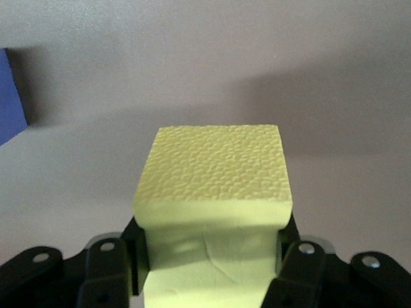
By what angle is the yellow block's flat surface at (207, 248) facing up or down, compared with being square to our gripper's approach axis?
Down by 14°
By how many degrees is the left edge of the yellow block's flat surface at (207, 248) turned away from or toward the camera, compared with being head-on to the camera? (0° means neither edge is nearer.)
Away from the camera by 6°
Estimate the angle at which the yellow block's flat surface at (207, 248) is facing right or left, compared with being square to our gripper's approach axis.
0°
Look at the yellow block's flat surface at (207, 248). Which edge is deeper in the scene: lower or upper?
The lower edge
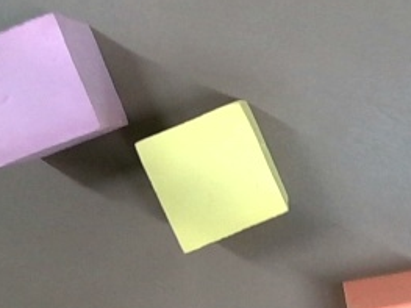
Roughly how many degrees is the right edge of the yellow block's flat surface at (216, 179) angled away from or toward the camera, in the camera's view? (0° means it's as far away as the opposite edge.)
Toward the camera by 7°
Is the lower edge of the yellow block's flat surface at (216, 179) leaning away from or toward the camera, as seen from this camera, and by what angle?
Away from the camera by 6°
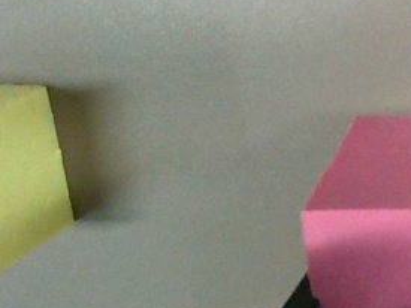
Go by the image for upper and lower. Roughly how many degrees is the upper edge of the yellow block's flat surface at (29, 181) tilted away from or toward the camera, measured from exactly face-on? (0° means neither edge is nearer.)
Toward the camera by 8°
